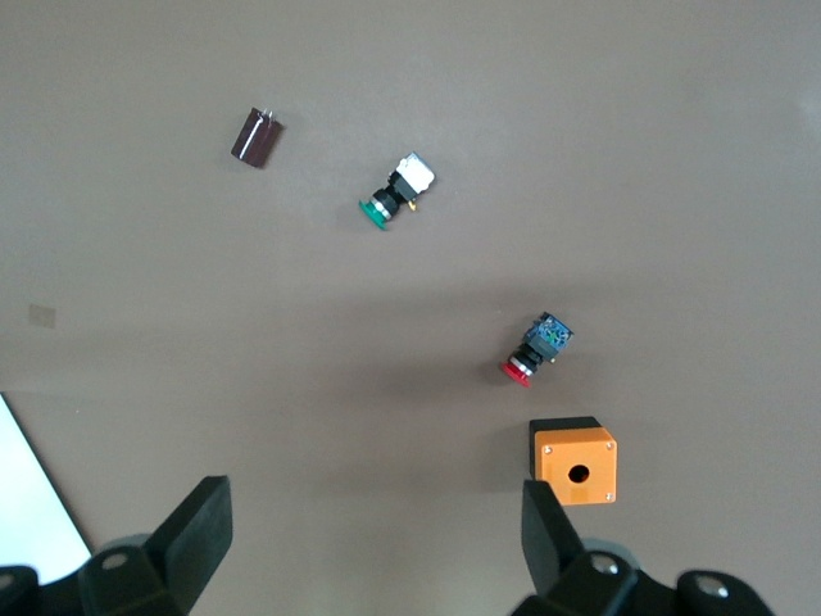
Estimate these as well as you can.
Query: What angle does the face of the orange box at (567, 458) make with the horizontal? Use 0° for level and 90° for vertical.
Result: 1 deg
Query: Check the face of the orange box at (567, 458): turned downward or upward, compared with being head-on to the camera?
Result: down
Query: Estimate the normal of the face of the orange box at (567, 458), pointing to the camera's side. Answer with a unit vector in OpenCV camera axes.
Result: (-0.04, 0.18, -0.98)
